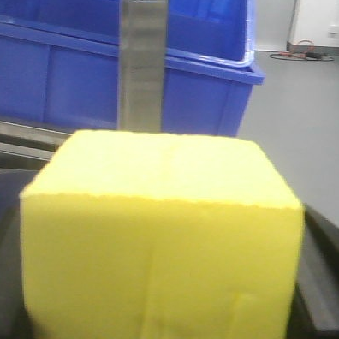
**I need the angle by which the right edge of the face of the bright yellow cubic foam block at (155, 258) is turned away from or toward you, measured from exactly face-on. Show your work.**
Normal (right, down, forward): x=0.03, y=0.44, z=-0.90
Result: 0°.

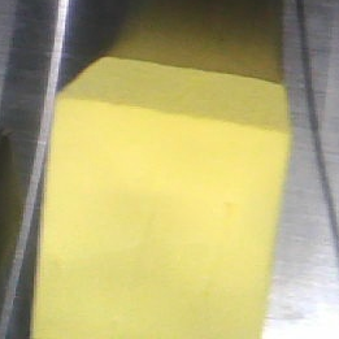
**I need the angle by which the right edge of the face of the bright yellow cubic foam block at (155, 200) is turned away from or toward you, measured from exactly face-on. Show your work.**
Normal (right, down, forward): x=-0.16, y=0.27, z=-0.95
Result: 11° toward me.

